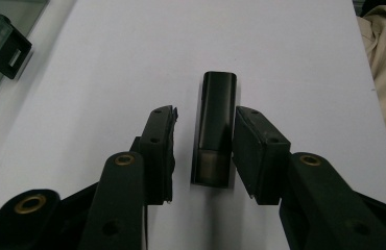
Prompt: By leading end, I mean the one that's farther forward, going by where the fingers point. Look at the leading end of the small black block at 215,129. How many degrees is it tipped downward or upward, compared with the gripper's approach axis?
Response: Up by 50°

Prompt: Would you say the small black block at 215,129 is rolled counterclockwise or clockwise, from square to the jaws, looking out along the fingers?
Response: CW

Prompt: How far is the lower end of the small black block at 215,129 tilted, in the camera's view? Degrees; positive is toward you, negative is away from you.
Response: 23

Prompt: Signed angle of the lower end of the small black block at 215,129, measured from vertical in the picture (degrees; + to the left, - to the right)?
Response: 6

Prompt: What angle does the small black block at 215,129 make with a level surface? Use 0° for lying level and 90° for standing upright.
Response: 2°

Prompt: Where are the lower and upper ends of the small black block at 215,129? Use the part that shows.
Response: 209,186 and 222,71

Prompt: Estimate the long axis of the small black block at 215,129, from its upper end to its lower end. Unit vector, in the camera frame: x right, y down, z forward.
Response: x=-0.14, y=0.91, z=-0.38

